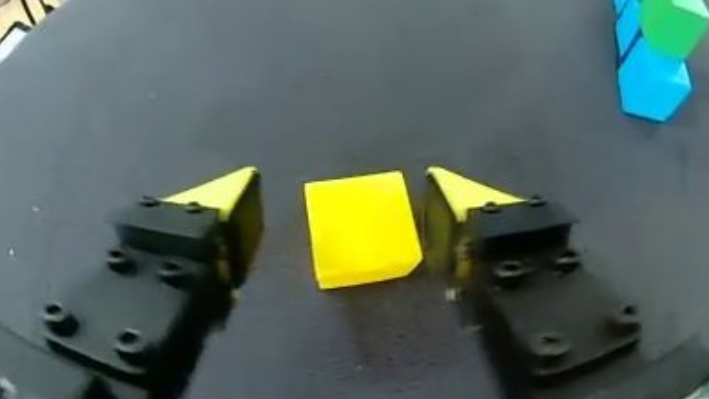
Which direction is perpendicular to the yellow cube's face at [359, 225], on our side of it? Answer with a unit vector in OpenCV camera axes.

x=0.02, y=-0.35, z=-0.94

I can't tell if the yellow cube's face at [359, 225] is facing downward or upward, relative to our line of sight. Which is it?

Up

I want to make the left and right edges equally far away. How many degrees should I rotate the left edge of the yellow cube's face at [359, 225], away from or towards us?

Turn it away from us by 2°

